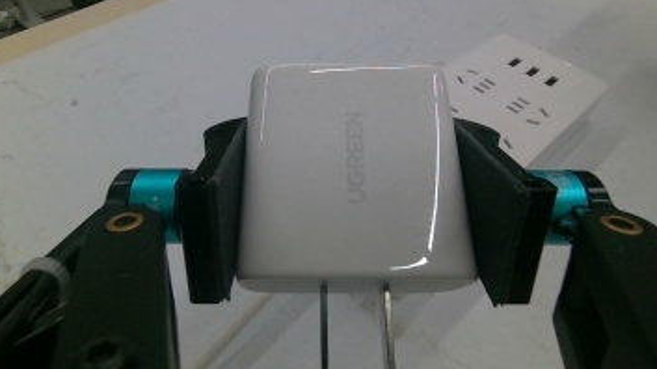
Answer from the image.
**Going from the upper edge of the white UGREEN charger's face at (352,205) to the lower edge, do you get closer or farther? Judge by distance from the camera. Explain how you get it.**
Normal (right, down, forward): x=-0.01, y=-0.32, z=-0.95
Result: Closer

